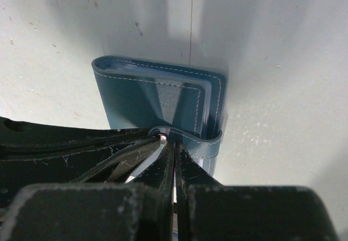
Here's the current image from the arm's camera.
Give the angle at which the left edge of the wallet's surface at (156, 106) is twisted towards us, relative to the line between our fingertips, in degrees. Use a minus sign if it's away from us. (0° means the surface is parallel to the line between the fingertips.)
-15

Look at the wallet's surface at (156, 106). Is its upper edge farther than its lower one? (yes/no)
No

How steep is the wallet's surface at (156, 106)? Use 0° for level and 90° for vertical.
5 deg

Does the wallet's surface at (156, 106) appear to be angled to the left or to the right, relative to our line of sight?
Left

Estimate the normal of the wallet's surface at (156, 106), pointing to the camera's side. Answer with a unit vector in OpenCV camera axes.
(-0.26, 0.60, -0.76)

